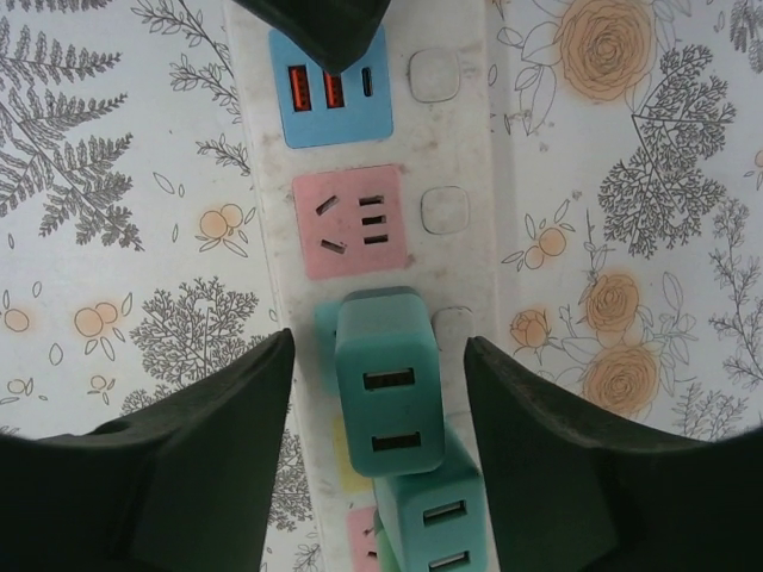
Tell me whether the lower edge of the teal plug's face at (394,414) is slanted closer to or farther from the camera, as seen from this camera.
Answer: Farther.
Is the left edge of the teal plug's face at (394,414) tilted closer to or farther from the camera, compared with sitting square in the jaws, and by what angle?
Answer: 3° closer.
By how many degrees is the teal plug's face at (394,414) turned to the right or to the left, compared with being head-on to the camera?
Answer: 5° right.
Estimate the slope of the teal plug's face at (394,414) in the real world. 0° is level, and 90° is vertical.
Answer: 6°.
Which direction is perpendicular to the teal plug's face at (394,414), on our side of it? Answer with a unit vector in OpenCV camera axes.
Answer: x=0.05, y=0.25, z=-0.97
